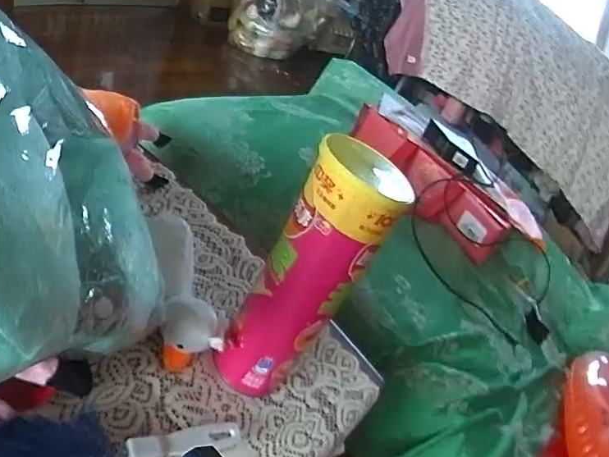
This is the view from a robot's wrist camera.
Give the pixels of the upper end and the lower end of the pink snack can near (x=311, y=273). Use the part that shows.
(x=379, y=152) and (x=231, y=386)
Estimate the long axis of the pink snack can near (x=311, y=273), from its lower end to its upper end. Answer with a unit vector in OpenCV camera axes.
x=0.46, y=-0.75, z=-0.48
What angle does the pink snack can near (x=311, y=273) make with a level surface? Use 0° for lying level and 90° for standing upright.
88 degrees
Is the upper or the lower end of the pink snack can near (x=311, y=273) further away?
lower
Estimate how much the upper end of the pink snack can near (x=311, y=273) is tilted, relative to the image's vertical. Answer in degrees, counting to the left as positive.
-32
